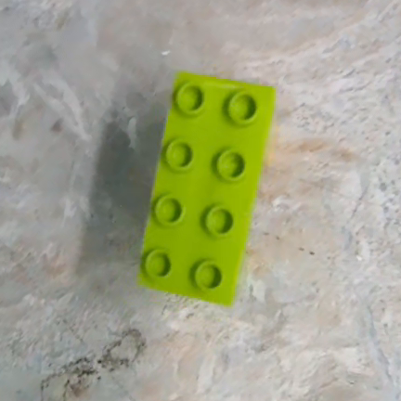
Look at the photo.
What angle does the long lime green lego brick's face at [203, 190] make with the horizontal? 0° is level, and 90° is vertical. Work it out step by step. Normal (right, down, forward): [-0.20, -0.03, -0.98]
Up: [-0.14, -0.06, -0.99]
Result: 4°.
